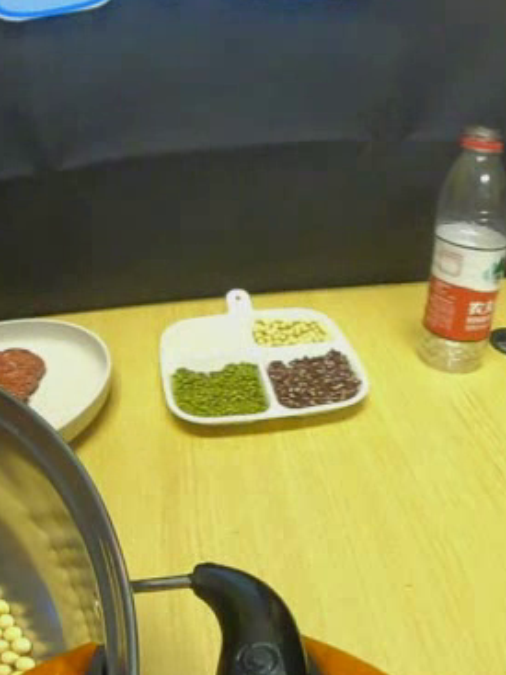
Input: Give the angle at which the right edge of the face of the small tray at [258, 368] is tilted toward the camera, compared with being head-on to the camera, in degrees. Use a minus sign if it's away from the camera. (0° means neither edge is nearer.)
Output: 3
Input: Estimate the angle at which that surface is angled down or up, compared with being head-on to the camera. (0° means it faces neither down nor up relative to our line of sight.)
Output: 54 degrees up
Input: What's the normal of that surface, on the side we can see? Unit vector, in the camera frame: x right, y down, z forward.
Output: [-0.04, -0.84, -0.54]
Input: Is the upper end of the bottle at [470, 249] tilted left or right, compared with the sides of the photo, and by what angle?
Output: 8 degrees right
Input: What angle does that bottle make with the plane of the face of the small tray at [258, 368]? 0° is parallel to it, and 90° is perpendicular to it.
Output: 78 degrees
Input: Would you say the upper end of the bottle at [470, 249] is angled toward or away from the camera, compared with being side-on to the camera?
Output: Toward
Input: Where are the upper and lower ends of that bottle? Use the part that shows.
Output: [482, 126] and [448, 371]
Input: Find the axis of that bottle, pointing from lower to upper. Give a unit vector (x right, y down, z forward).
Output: [0.04, -0.93, -0.36]
